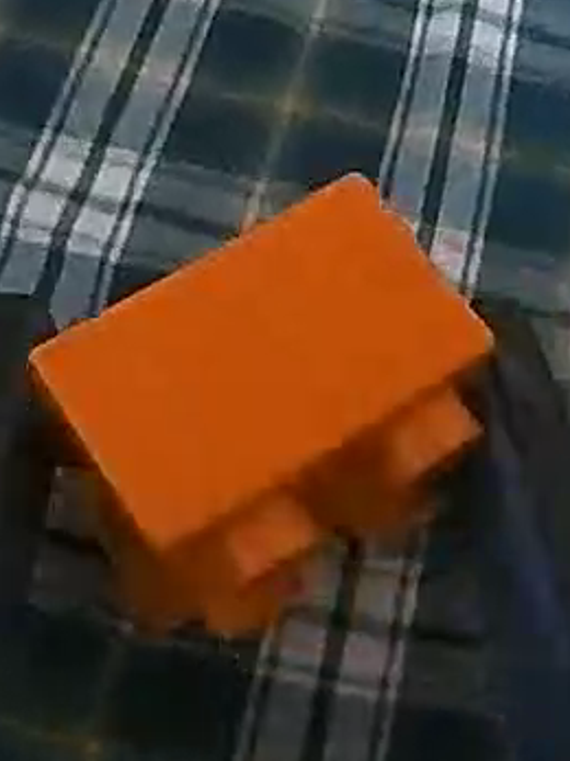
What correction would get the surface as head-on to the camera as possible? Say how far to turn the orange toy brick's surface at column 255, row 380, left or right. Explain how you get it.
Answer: Normal (right, down, forward): x=0.02, y=-0.52, z=-0.86
Result: 0 degrees
